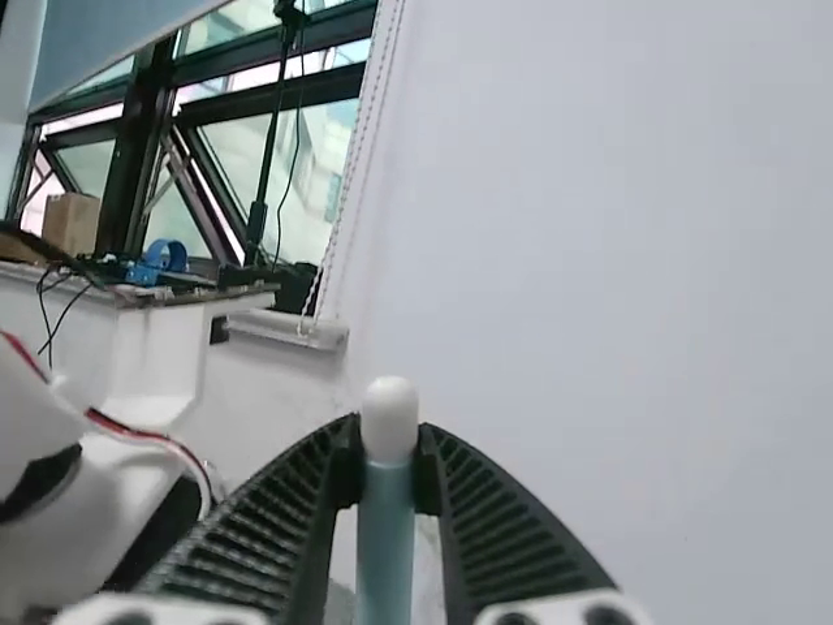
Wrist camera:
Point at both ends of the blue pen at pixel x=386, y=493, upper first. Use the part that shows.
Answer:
x=392, y=376 and x=380, y=624
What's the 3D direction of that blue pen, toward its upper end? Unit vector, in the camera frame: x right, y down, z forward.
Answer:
(0.05, -0.97, -0.24)
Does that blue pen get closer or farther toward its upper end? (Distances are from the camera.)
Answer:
Closer.
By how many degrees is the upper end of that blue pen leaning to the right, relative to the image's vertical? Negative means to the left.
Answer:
3
